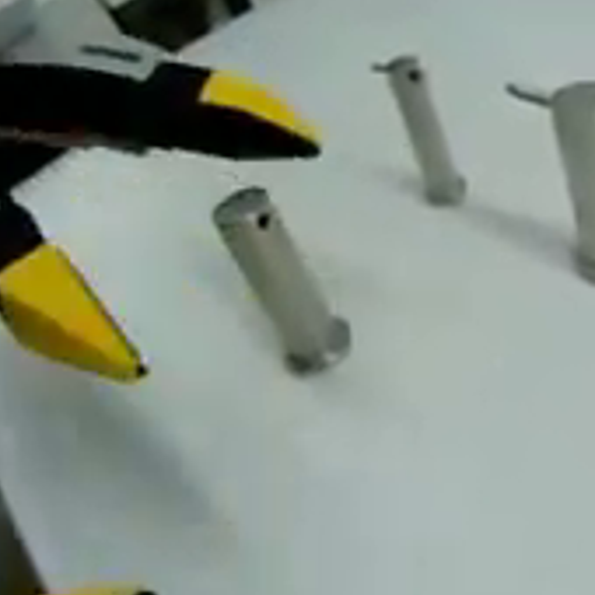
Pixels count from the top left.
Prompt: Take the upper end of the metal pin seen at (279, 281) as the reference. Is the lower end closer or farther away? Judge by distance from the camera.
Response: Farther away.

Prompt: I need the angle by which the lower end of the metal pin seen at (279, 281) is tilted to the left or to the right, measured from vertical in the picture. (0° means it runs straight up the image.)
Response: Right by 29 degrees.

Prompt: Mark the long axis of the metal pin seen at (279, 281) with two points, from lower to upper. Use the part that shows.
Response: (329, 367) and (232, 194)

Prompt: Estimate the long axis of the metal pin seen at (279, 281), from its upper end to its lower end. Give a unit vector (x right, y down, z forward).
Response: [0.40, 0.71, 0.57]

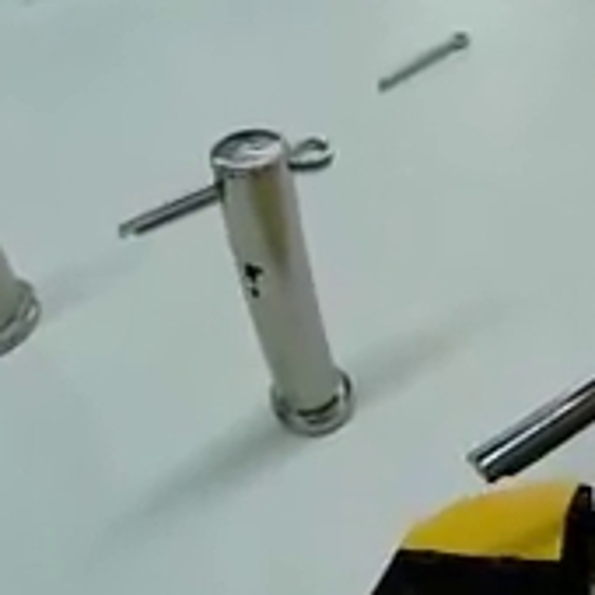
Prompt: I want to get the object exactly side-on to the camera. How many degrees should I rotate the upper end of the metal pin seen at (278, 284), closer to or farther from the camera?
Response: Turn it farther from the camera by 43 degrees.

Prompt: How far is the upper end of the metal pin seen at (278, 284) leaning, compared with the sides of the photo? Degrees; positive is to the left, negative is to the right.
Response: 16

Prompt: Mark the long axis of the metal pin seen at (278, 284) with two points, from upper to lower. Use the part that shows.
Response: (242, 132) and (325, 432)

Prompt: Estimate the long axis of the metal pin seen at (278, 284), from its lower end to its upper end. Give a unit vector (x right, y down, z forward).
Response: [-0.19, -0.72, -0.67]

